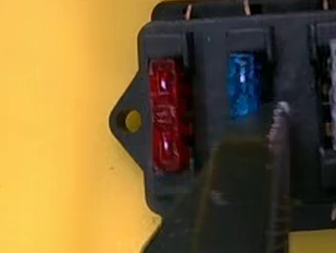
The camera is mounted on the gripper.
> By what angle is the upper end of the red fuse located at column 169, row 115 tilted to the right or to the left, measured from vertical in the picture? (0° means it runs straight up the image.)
4 degrees to the left
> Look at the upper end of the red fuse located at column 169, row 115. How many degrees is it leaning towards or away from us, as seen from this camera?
7 degrees away from us
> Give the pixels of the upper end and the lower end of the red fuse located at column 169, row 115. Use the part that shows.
column 166, row 58 and column 173, row 172
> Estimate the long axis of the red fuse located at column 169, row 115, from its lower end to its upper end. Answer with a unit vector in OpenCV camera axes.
(-0.07, -0.99, 0.10)
